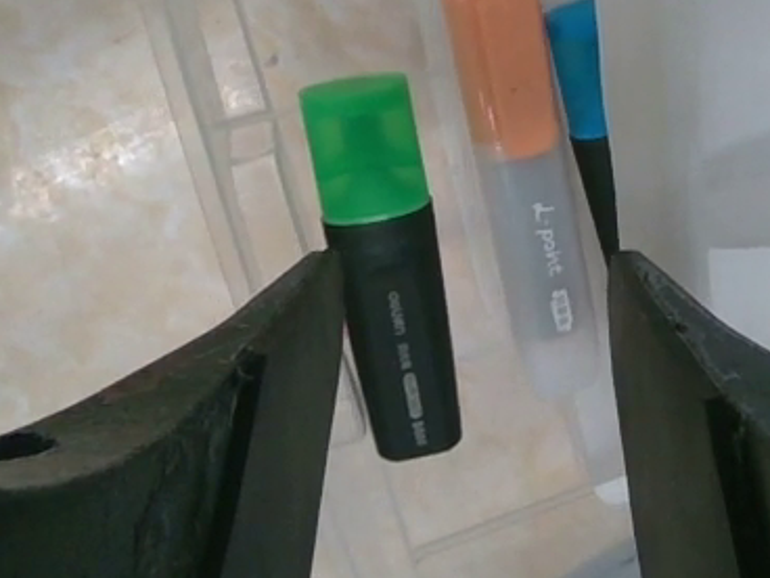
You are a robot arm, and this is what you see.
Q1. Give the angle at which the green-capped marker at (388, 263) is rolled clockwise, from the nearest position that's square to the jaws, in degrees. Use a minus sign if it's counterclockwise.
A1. -7

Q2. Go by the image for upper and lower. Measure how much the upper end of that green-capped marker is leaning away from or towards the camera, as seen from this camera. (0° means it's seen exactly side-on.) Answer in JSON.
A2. {"direction": "towards", "degrees": 29}

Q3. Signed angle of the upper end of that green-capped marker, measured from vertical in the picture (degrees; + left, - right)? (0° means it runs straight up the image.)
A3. 10

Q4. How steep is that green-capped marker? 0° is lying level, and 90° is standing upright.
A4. 1°

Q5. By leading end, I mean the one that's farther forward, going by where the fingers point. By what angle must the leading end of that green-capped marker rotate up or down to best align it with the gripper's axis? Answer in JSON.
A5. {"turn": "down", "degrees": 61}

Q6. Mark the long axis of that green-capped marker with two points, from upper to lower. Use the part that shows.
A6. (356, 76) and (421, 456)

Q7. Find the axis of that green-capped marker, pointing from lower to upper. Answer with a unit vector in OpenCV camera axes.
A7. [-0.16, -0.86, -0.48]

